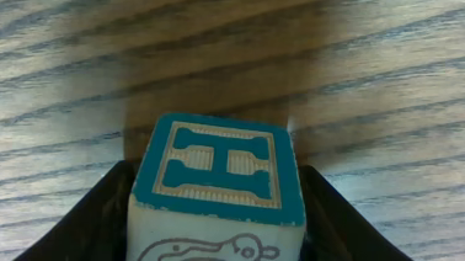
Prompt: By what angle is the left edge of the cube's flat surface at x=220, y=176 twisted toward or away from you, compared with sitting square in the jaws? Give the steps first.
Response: Normal (right, down, forward): x=0.12, y=-0.79, z=-0.61
Line between the fingertips: x=1.00, y=0.01, z=0.01
Result: 6 degrees toward.

